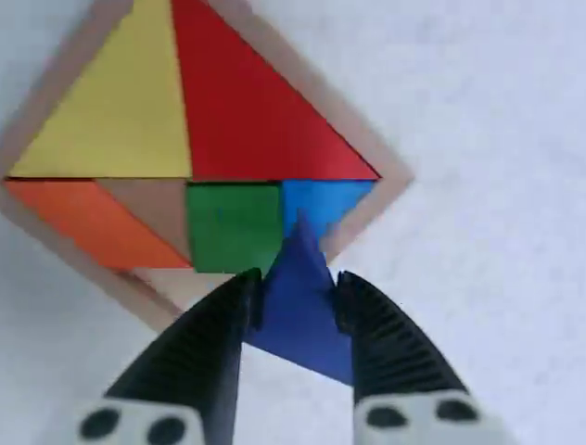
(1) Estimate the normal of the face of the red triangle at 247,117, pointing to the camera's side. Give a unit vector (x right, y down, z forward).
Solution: (-0.03, 0.30, -0.95)
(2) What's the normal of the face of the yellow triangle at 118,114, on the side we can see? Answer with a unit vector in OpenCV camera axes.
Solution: (-0.05, 0.30, -0.95)
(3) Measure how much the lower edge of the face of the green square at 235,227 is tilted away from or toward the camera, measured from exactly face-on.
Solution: 20° away
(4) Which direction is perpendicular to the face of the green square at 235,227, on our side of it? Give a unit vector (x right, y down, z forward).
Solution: (-0.04, 0.33, -0.94)
